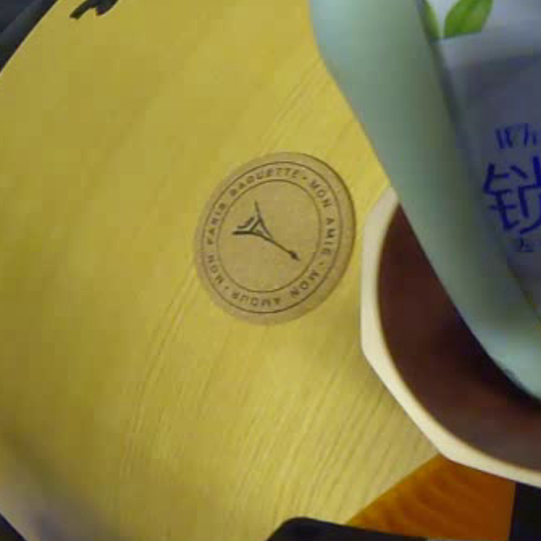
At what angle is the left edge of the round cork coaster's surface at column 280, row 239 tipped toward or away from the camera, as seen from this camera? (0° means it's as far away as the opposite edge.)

Away from the camera by 30 deg.

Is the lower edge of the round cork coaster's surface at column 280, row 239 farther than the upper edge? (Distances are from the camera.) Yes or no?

No.

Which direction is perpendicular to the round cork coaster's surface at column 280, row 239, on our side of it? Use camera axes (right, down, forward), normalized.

(-0.49, -0.24, -0.84)

